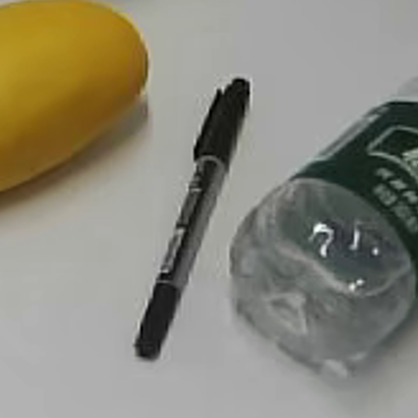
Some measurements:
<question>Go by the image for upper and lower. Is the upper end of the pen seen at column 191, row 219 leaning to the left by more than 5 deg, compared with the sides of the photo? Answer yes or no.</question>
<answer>no</answer>
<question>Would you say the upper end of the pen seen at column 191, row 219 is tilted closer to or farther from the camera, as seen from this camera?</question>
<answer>farther</answer>
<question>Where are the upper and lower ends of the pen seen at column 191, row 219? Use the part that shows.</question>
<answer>column 239, row 79 and column 144, row 358</answer>
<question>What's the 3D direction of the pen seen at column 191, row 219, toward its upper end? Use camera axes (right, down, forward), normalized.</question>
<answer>(0.23, -0.71, 0.67)</answer>
